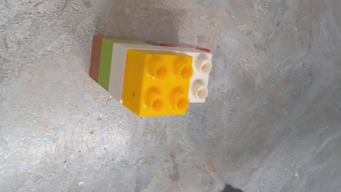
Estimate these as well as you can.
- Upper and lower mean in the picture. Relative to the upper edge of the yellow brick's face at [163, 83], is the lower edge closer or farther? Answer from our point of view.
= farther
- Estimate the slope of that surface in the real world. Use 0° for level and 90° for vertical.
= 5°
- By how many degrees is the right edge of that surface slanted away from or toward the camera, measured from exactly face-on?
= away by 33°
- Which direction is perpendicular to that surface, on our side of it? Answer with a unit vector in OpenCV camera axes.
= (0.55, 0.23, -0.80)
